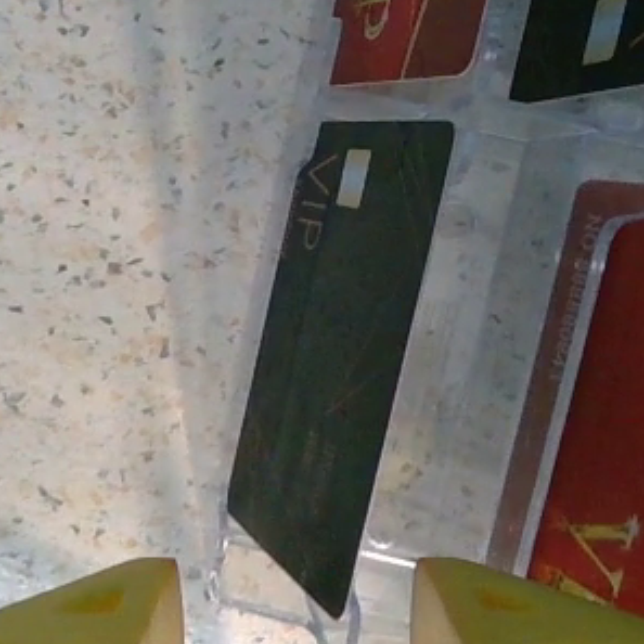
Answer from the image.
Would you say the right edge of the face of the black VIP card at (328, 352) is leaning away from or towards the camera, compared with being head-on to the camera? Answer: Towards the camera.
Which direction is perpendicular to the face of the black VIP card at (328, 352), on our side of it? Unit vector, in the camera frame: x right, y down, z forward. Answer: x=-0.85, y=-0.15, z=-0.51
